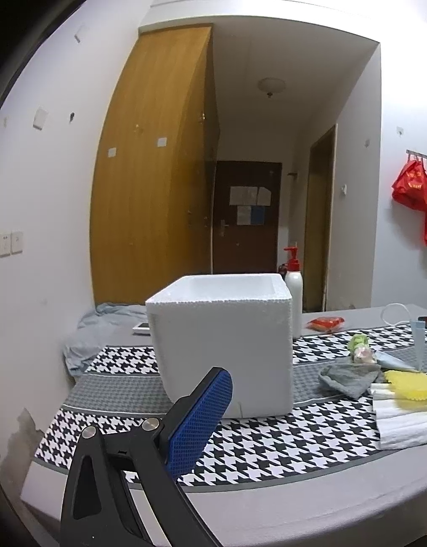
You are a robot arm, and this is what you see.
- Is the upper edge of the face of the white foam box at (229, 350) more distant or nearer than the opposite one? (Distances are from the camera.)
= nearer
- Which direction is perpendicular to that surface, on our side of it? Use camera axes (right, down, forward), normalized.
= x=-0.16, y=0.15, z=-0.97
